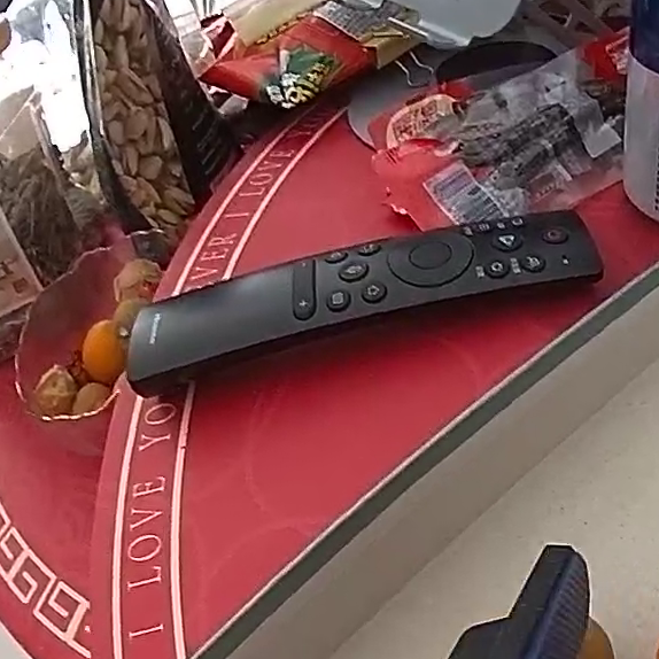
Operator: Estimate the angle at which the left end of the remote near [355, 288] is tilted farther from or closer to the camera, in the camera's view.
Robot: 4 deg farther.
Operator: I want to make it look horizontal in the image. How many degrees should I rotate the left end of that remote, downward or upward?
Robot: Turn it 15 deg up.
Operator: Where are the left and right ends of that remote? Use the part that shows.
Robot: [122, 358] and [596, 233]
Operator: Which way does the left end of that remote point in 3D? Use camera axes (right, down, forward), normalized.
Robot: [-0.97, 0.24, 0.10]
